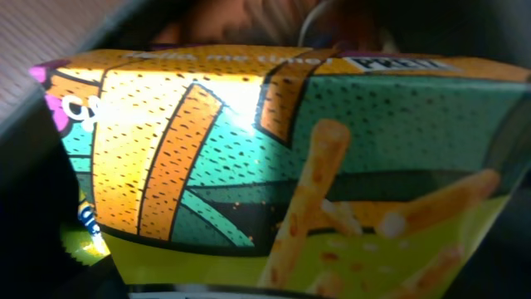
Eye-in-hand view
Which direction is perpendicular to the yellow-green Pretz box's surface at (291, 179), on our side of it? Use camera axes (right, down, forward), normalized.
(-0.06, 0.39, -0.92)
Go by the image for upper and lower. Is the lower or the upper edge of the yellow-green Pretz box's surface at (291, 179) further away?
Lower.
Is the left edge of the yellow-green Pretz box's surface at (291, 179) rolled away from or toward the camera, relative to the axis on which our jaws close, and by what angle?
Away by 3 degrees.
